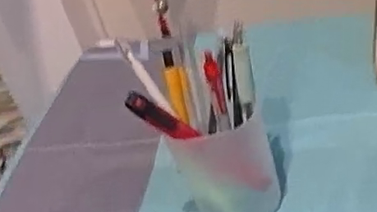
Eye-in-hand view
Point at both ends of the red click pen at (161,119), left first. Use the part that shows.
(126,97) and (197,141)
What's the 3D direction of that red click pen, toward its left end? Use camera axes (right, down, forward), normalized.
(-0.77, -0.49, -0.42)
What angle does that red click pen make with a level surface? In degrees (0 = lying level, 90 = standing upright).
56 degrees
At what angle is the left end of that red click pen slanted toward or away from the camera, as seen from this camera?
toward the camera by 23 degrees
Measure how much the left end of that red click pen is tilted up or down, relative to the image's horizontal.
up by 31 degrees
